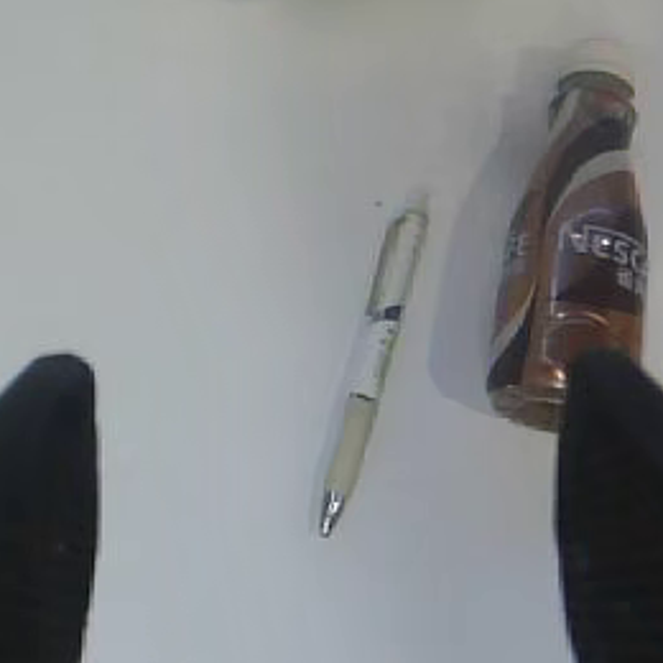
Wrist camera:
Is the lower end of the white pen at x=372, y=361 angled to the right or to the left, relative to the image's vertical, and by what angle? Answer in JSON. {"direction": "left", "degrees": 14}
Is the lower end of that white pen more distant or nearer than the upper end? nearer
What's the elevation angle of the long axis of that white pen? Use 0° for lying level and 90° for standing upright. 1 degree
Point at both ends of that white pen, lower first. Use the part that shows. x=327, y=537 and x=415, y=195
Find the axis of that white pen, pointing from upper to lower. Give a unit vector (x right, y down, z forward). x=-0.26, y=0.93, z=-0.27
